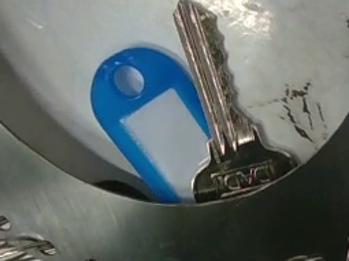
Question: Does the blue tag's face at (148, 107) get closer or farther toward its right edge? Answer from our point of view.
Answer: Closer

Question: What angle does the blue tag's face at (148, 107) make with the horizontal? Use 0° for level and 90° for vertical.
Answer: 11°

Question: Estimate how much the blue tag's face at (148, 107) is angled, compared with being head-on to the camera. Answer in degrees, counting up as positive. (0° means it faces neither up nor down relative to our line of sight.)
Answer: -13

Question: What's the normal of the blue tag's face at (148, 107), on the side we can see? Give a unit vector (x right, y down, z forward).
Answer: [-0.26, 0.24, -0.93]

